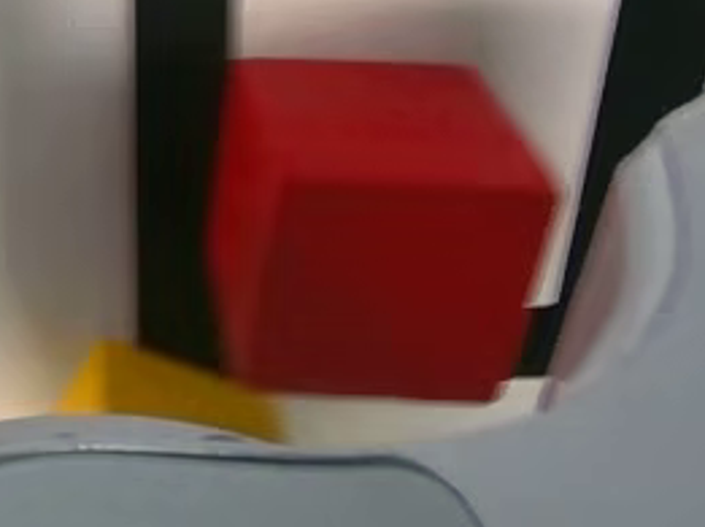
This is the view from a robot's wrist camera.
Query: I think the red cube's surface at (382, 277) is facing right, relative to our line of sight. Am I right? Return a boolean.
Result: true
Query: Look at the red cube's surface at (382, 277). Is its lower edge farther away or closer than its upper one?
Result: farther away
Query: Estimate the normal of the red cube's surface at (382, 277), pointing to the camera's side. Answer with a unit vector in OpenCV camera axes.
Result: x=0.21, y=0.57, z=-0.79
